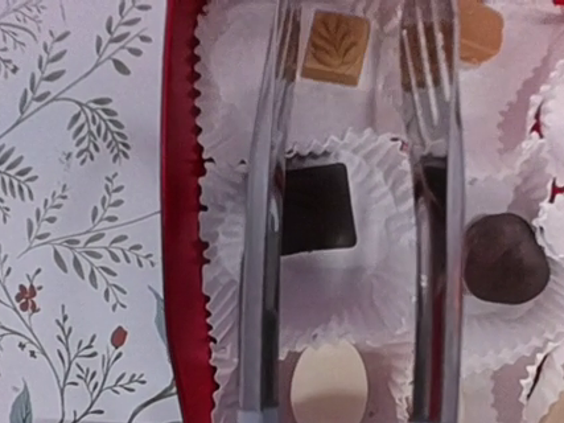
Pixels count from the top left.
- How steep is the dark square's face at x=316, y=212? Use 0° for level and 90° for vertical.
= 7°.
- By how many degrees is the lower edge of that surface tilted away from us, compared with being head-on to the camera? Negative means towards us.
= 4
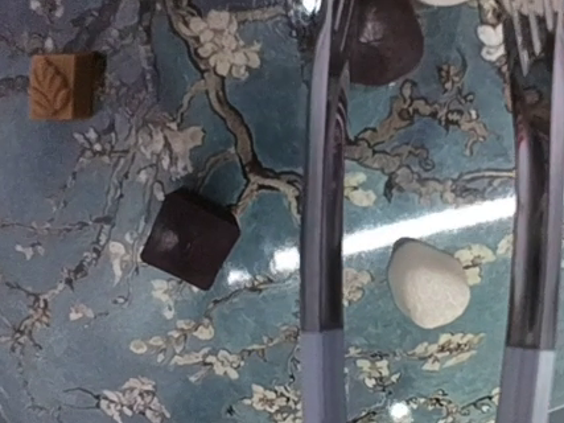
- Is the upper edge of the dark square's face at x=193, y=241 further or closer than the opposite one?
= Closer.
